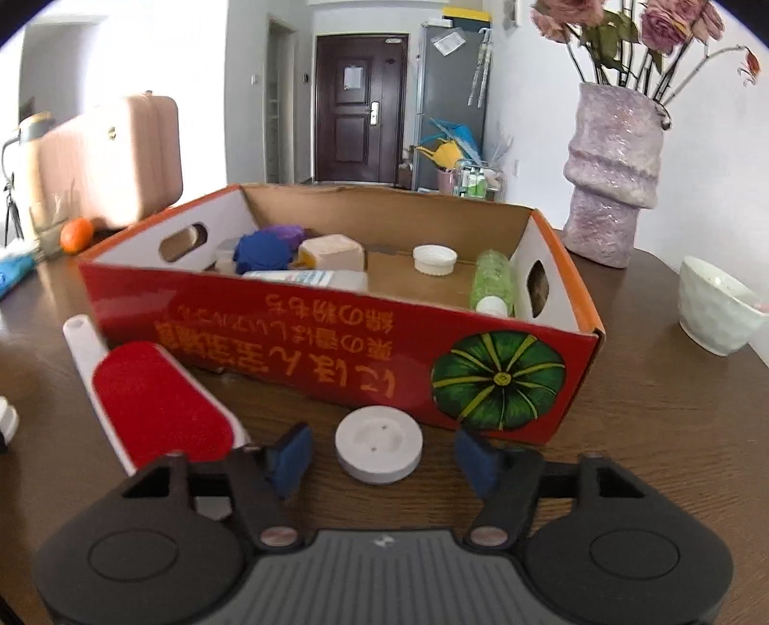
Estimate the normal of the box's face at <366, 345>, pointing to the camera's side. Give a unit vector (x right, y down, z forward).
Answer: (-0.25, 0.50, -0.83)
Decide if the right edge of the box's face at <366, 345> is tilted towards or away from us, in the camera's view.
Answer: Towards
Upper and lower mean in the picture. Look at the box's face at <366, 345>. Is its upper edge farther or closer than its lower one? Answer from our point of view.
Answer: Closer
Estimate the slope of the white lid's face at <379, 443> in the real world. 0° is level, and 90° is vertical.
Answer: 3 deg
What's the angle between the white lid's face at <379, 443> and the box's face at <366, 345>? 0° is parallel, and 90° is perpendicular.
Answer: 87 deg
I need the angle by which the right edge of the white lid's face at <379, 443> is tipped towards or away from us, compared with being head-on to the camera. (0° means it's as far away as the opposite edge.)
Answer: 1 deg away
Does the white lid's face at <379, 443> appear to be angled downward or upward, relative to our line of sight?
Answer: Up
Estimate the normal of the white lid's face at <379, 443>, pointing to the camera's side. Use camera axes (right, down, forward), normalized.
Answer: (0.03, -0.82, -0.57)
